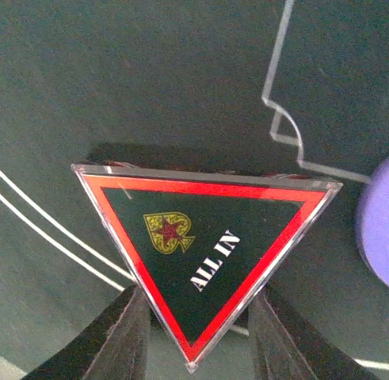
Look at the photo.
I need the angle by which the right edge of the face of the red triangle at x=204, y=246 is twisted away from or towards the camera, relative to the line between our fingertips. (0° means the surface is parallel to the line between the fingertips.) Towards the camera by 4°
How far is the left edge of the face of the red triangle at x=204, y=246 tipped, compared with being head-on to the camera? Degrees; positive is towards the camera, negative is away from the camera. -3
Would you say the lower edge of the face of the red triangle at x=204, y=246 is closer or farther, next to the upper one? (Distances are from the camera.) Farther
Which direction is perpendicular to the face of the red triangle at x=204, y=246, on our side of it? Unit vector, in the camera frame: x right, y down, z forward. x=-0.08, y=0.25, z=-0.96
